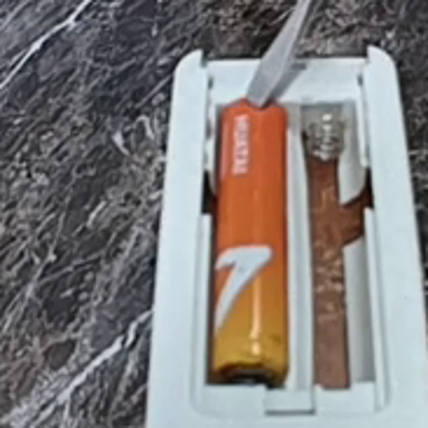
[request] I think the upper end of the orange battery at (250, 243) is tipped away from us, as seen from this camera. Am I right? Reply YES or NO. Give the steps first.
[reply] Ends: upper (250, 101); lower (250, 384)
Axis, lower to upper (right, down, forward): (0.03, -0.83, 0.55)
Result: YES
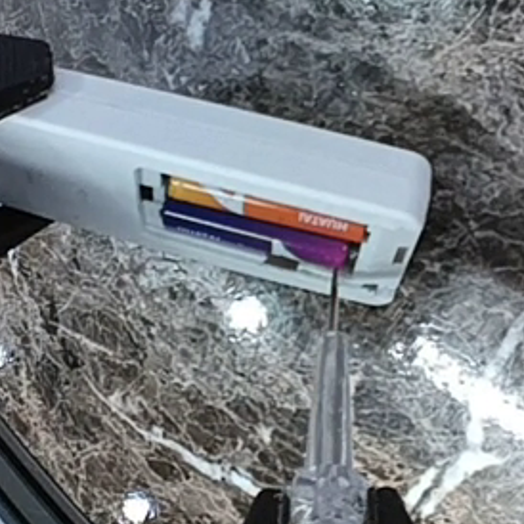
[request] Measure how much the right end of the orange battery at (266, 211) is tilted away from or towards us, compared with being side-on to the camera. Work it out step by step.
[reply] Ends: right (366, 235); left (167, 186)
Axis, left to right (right, down, forward): (0.97, 0.24, -0.08)
Result: 5 degrees towards us
